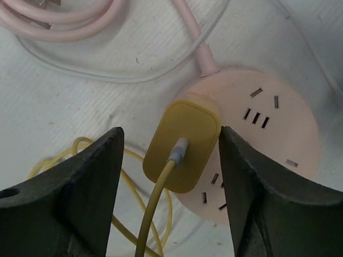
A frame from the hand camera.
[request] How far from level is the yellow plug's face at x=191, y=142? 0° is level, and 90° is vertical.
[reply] 10°
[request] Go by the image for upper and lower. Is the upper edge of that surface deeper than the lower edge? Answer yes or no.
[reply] No
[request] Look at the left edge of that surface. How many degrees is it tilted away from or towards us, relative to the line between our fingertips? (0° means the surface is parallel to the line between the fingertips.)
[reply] 10° away
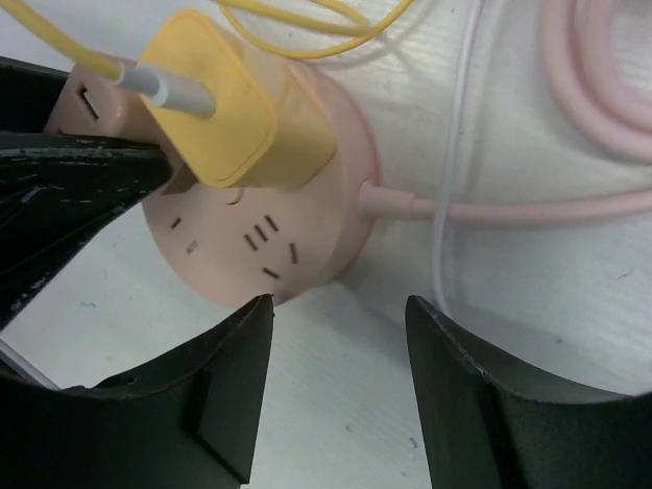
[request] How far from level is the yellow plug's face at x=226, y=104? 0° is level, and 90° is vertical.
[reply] 5°
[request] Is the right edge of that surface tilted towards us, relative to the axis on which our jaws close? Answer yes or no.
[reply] Yes
